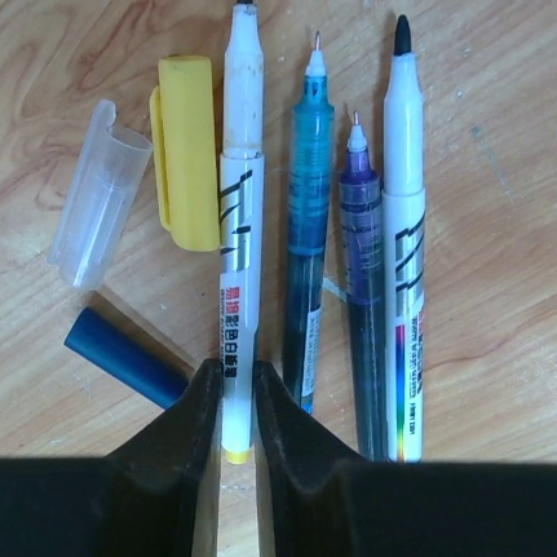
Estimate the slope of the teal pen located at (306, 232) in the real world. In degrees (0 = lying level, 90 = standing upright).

1°.

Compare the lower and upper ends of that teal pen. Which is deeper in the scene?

Lower.

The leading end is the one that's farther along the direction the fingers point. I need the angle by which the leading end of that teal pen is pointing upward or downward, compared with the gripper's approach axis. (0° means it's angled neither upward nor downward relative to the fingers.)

Up by 73°.

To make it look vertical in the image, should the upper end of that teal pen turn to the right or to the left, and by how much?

Turn it left by 3°.

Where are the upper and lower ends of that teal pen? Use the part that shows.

(318, 32) and (296, 411)

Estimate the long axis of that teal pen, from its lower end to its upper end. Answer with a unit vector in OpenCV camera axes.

x=0.02, y=-0.87, z=-0.48

